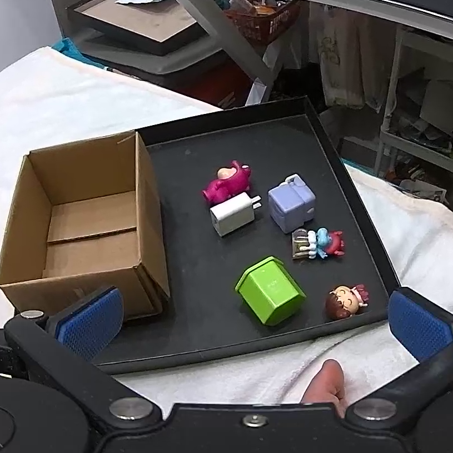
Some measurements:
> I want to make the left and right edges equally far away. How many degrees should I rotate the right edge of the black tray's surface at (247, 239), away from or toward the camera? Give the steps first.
Normal (right, down, forward): (-0.11, -0.60, -0.79)
Result: turn it away from the camera by 5°
